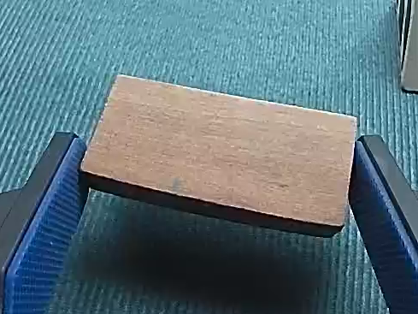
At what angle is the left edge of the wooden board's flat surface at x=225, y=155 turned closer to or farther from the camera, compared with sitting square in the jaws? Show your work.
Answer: Normal (right, down, forward): [-0.02, -0.40, -0.92]
Line between the fingertips: [1.00, 0.00, 0.00]
Result: Farther by 1°
